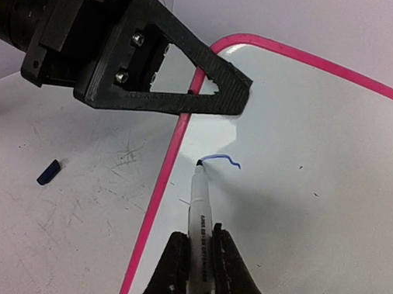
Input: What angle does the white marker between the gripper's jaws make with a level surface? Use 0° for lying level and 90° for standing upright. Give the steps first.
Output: Ends: lower [200, 293]; upper [199, 160]
Axis, upper to lower (right, down, forward): x=0.00, y=0.45, z=-0.89
Up: x=0.15, y=-0.68, z=-0.71
Result: 19°.
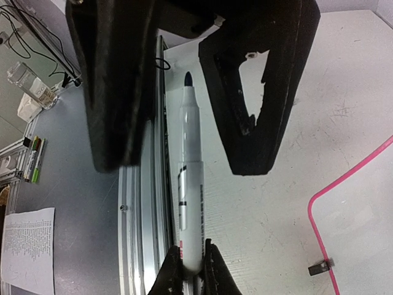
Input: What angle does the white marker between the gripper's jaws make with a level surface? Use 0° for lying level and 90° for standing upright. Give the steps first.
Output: Ends: upper [191, 72]; lower [191, 278]
Axis, lower to upper (right, down, forward): x=-0.01, y=-0.99, z=0.10
Up: x=-0.28, y=-0.45, z=-0.85
Result: 21°.
